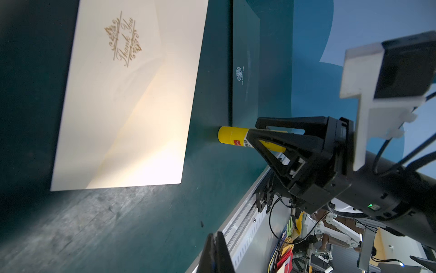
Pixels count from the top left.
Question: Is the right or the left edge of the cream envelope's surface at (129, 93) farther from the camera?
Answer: Right.

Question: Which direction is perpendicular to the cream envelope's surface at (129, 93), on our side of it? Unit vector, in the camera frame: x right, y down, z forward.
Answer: (0.79, 0.09, -0.61)

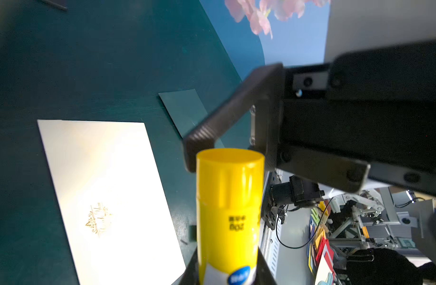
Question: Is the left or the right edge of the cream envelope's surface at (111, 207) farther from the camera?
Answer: Right.

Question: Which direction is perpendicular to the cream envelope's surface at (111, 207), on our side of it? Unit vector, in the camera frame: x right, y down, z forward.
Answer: (0.72, -0.31, -0.62)

